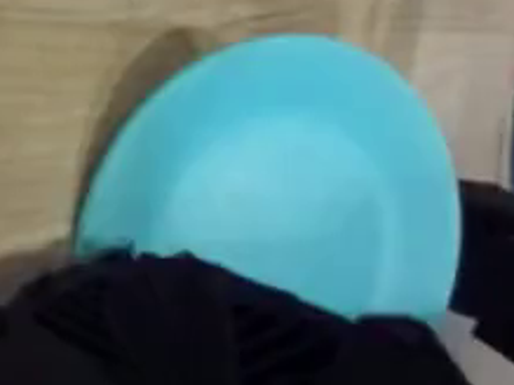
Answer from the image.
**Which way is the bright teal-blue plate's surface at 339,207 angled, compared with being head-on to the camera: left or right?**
Right.

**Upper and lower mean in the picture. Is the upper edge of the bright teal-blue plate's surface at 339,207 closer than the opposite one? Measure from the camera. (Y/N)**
Y

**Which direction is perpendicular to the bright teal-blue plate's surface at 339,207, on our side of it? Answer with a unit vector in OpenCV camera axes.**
(0.52, 0.15, -0.84)

